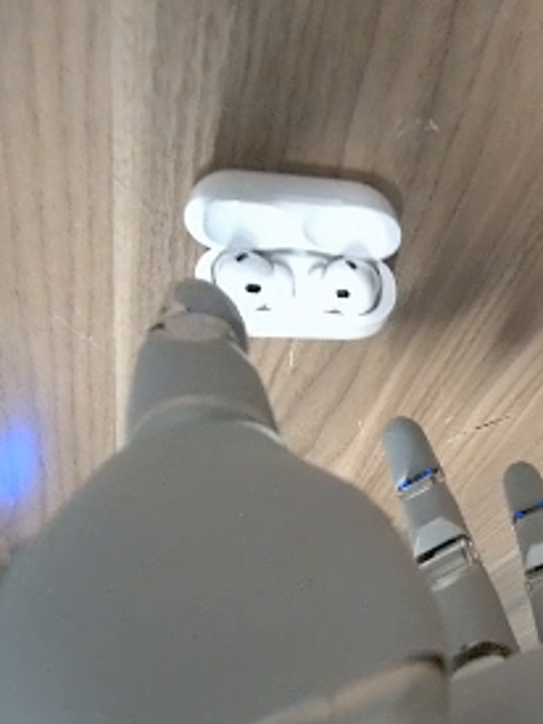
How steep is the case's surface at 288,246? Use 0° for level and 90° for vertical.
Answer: 21°
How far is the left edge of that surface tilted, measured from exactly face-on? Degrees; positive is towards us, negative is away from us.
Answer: -6
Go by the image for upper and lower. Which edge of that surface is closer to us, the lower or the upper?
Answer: upper
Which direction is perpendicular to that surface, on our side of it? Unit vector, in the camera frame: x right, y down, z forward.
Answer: (-0.11, 0.53, -0.84)
